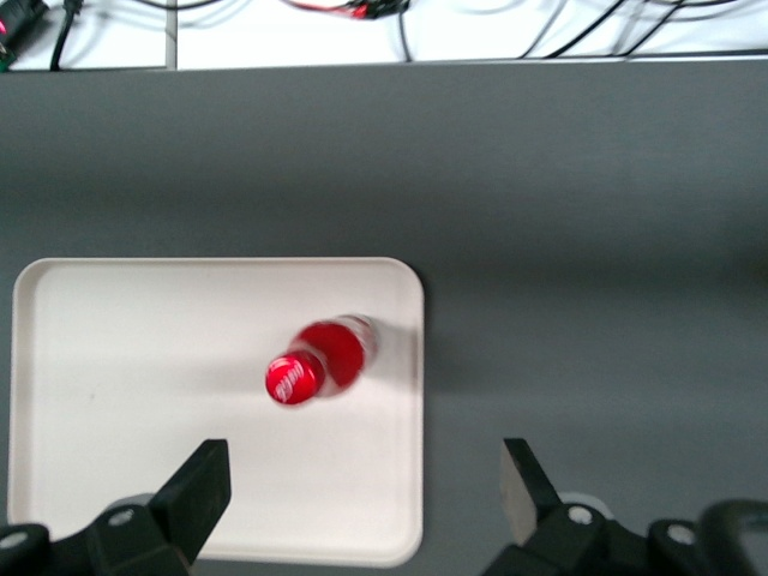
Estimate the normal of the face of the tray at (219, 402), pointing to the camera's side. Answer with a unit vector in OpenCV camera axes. (-0.07, -0.03, -1.00)
